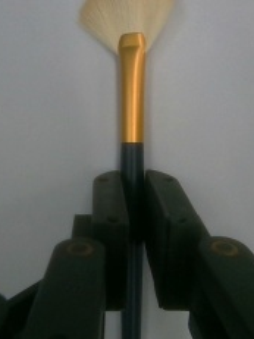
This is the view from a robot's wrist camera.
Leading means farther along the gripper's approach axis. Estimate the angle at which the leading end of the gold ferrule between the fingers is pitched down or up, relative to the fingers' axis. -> 75 degrees up
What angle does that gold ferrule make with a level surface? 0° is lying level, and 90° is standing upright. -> 1 degree
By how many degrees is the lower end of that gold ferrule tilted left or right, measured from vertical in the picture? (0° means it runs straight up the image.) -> 0 degrees
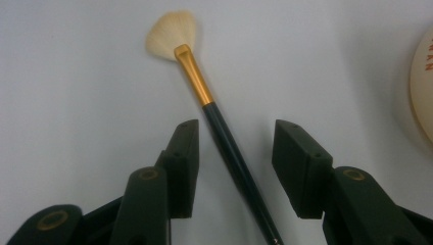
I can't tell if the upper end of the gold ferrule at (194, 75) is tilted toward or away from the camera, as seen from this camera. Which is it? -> away
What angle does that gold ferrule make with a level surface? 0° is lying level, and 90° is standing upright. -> 2 degrees
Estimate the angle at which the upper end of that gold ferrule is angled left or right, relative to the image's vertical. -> 26 degrees left
